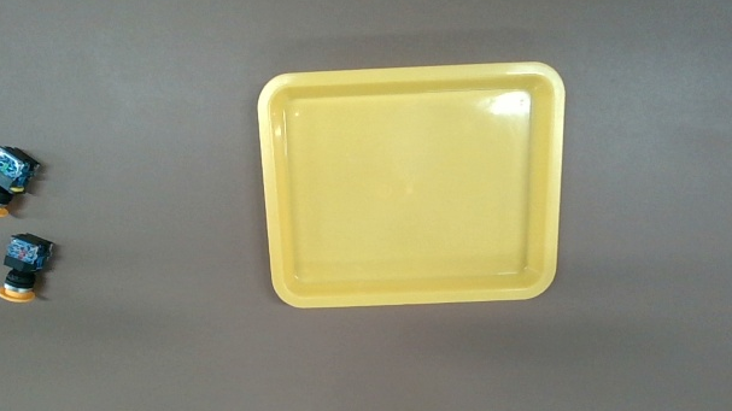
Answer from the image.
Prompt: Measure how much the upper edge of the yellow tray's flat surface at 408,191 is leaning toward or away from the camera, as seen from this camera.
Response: toward the camera by 4°

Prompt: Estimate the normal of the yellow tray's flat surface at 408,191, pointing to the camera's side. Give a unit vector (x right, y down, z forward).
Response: [0.02, 0.10, -0.99]

